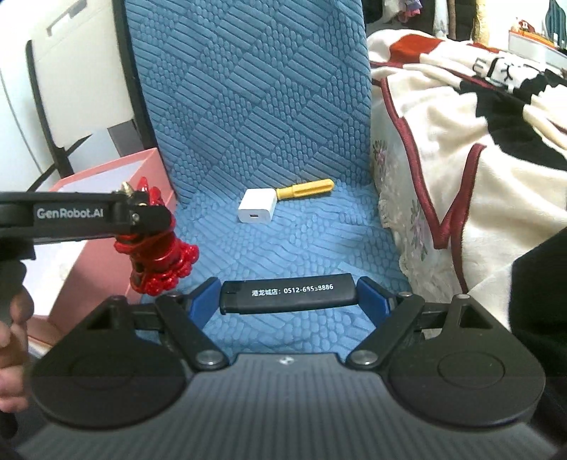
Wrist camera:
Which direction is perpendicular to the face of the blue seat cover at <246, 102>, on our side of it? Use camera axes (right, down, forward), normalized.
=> [-0.06, 0.60, -0.80]
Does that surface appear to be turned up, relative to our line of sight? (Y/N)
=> N
